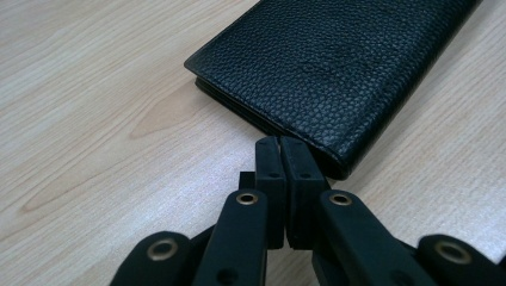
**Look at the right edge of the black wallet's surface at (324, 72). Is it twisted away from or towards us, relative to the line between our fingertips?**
Towards us.

